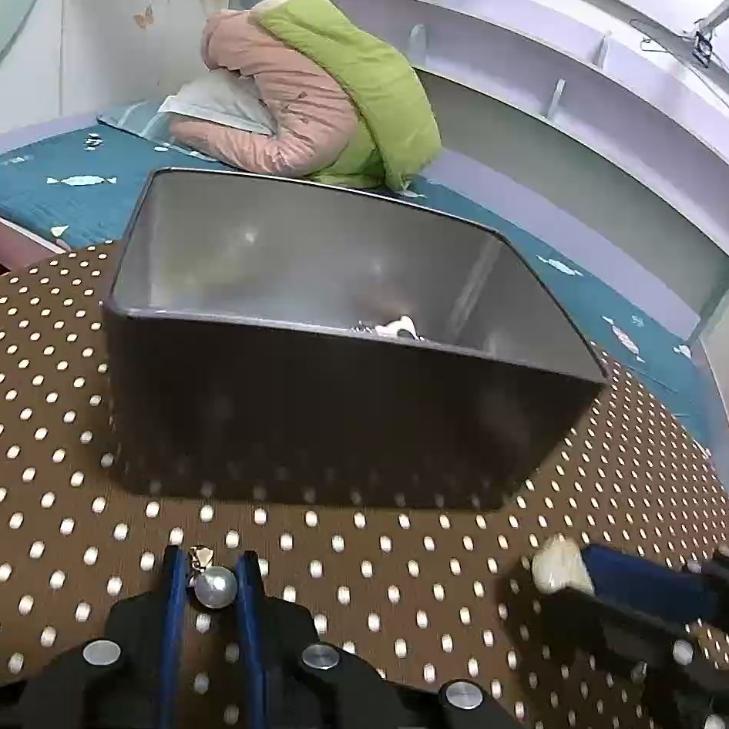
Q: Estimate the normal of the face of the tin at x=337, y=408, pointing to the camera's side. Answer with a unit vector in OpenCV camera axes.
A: (0.20, 0.66, -0.72)
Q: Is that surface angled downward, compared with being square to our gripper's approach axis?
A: Yep.
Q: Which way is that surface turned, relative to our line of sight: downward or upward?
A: Downward.
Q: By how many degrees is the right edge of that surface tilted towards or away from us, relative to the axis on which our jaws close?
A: 1 deg towards us.
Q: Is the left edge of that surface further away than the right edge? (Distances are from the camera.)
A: Nope.
